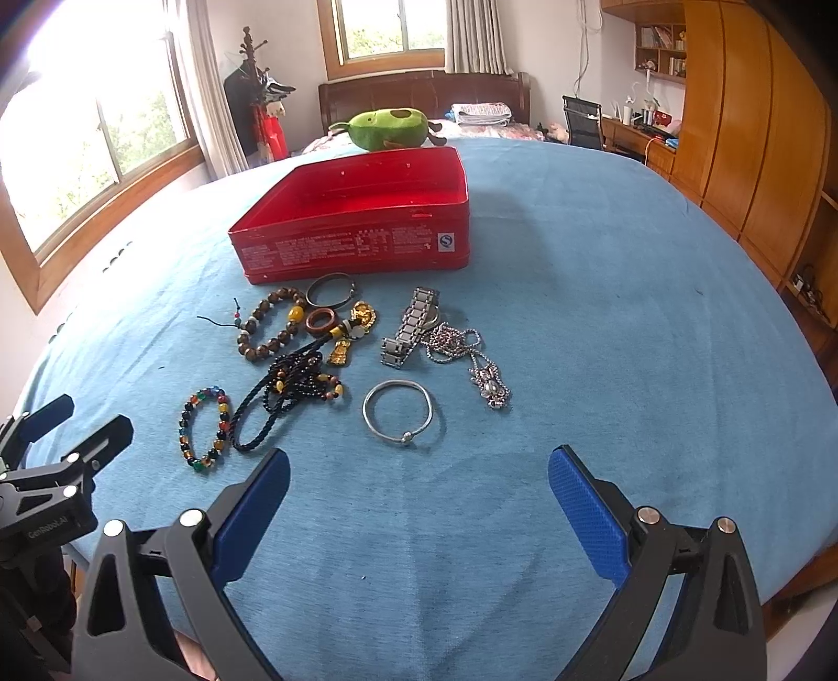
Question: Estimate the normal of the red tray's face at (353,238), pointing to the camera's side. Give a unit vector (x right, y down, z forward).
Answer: (-0.05, 0.72, -0.69)

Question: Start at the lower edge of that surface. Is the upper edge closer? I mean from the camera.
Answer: yes

